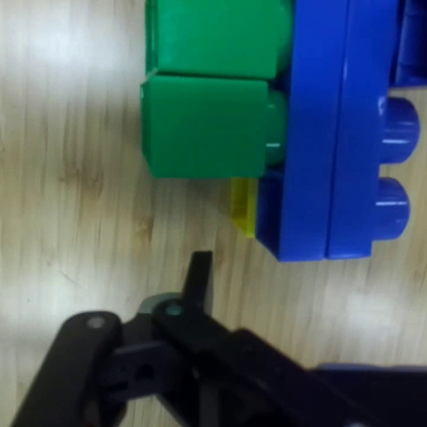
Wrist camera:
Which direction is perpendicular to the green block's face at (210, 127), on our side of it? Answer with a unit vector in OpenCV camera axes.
(0.18, 0.26, -0.95)
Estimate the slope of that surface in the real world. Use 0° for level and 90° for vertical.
2 deg
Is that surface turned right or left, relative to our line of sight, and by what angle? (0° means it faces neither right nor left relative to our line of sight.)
10 deg right
